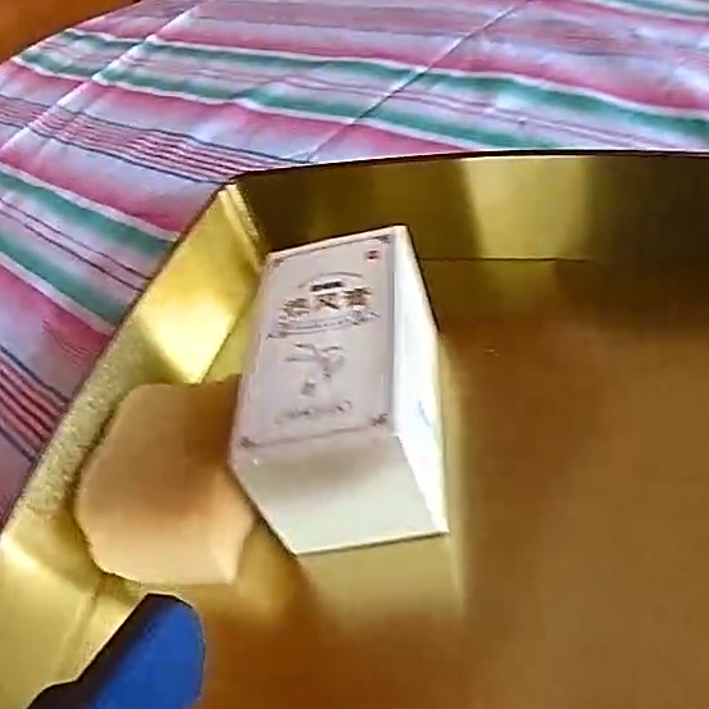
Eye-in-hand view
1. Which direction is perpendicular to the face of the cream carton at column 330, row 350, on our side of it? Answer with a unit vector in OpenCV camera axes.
x=-0.28, y=-0.69, z=-0.67
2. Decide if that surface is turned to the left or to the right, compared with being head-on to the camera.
left
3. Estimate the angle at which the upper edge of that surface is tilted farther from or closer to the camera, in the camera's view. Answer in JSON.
{"direction": "farther", "degrees": 47}
